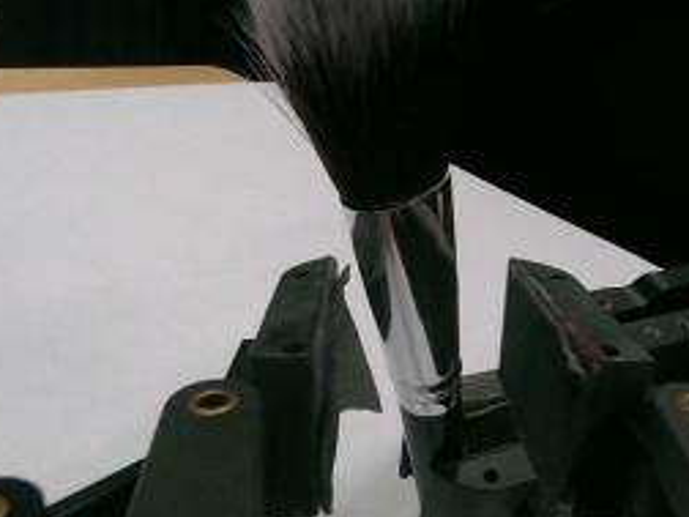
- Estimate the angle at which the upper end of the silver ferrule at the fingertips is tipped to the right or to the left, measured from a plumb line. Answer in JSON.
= {"direction": "left", "degrees": 23}
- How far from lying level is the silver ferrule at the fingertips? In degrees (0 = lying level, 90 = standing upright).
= 63 degrees
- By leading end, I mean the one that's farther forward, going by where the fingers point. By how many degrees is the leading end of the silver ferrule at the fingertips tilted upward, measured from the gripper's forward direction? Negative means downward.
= -67
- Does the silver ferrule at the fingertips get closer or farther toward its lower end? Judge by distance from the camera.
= farther
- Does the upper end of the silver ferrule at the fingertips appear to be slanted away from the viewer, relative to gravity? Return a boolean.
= false
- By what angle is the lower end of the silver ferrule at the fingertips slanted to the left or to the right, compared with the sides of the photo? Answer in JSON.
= {"direction": "right", "degrees": 8}
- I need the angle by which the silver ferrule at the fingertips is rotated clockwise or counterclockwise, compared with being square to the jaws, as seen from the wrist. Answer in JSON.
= {"direction": "CCW", "degrees": 10}
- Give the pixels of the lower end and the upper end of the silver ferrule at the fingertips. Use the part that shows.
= x=432, y=415 and x=399, y=188
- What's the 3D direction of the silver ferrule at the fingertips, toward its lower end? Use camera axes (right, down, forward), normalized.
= x=0.18, y=0.78, z=0.60
